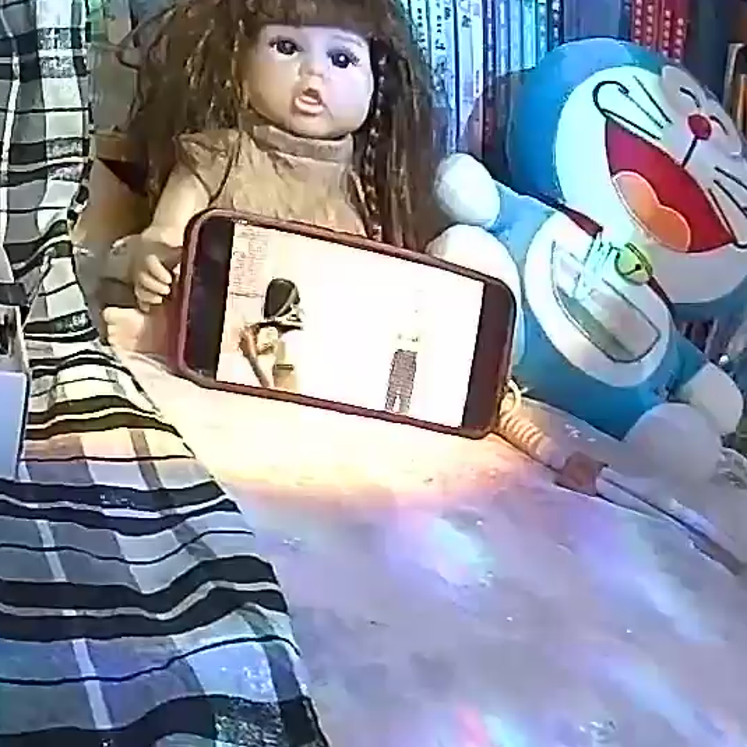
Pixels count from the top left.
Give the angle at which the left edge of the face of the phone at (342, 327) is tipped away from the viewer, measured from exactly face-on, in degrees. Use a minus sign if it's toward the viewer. -23
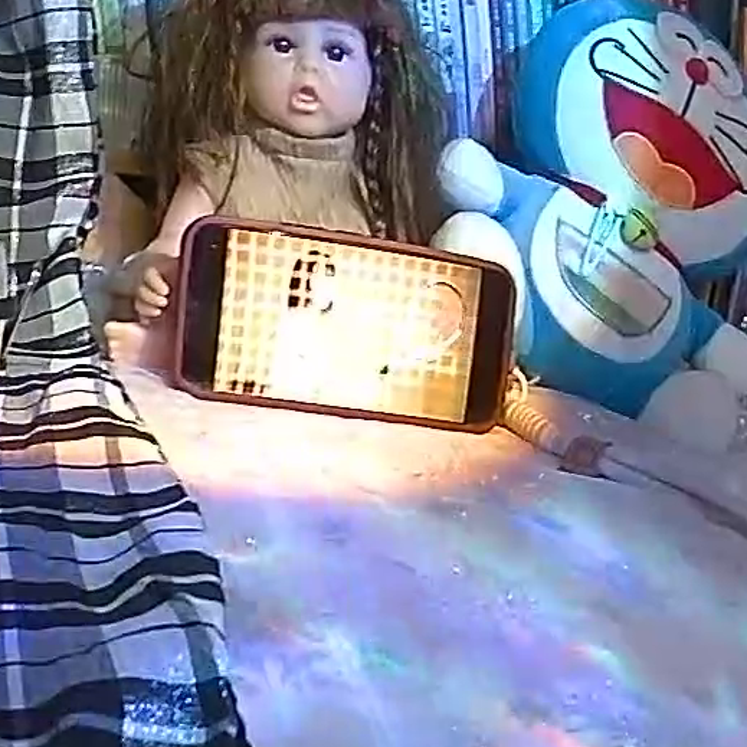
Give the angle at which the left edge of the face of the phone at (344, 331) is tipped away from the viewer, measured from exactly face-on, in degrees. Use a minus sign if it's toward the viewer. -19
